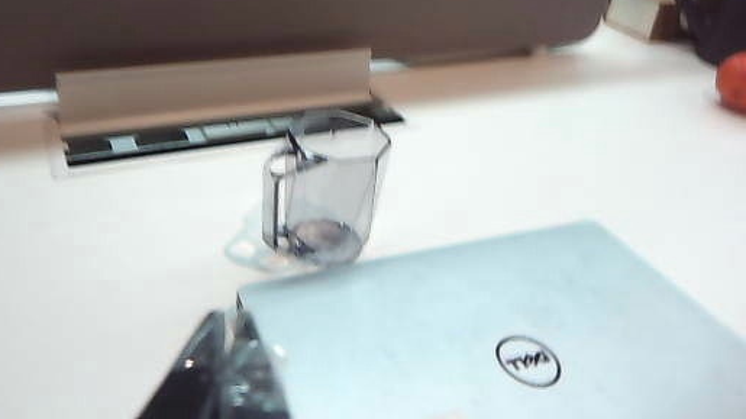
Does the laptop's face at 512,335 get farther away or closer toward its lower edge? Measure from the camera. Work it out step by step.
Normal (right, down, forward): [0.15, -0.82, -0.56]
Result: closer

